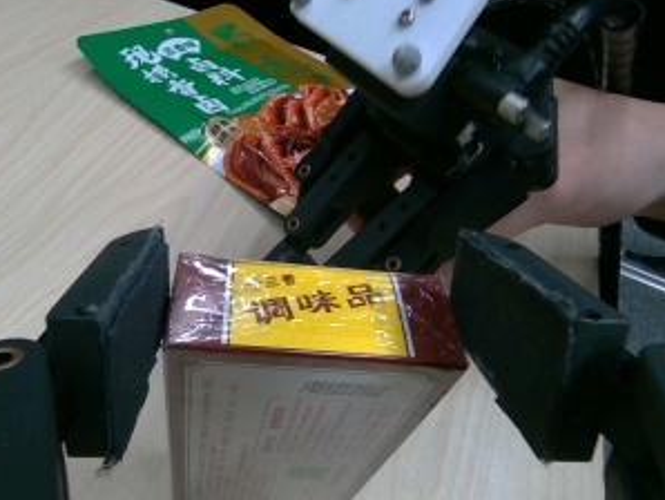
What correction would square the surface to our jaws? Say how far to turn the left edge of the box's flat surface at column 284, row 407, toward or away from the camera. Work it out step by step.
Normal (right, down, forward): x=0.10, y=0.72, z=-0.69
Line between the fingertips: x=0.99, y=0.00, z=0.13
Result: 0 degrees
